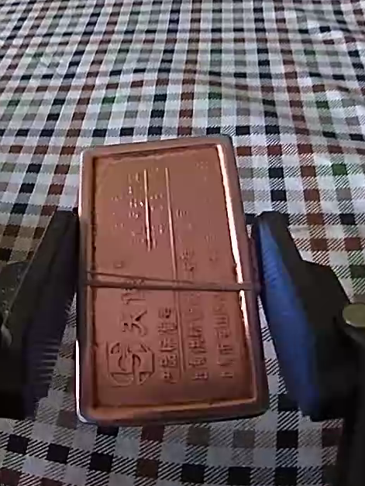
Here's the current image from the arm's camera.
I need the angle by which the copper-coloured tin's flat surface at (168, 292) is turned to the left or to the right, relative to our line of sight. left by 5 deg
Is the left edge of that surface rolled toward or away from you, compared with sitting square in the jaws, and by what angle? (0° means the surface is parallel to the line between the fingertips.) away by 5 deg
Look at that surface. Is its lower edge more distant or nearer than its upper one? nearer
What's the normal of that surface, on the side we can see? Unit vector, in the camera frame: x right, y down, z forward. [-0.05, -0.38, -0.92]
